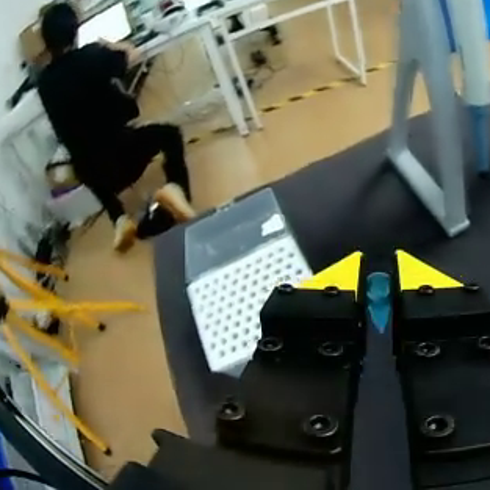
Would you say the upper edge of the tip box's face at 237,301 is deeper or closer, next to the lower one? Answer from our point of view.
deeper
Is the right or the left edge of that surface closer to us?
the right edge
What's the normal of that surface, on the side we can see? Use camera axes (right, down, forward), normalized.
[-0.39, -0.53, -0.75]
